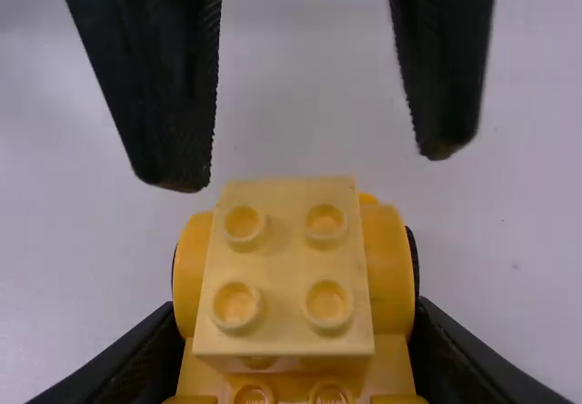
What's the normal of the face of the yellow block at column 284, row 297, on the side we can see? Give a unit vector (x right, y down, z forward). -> [-0.09, -0.43, -0.90]
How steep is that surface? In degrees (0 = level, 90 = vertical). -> 10 deg.
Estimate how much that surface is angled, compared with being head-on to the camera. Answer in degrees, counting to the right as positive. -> -6
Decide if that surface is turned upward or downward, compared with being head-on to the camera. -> Up.
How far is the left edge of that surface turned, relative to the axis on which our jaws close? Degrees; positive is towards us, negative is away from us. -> -4
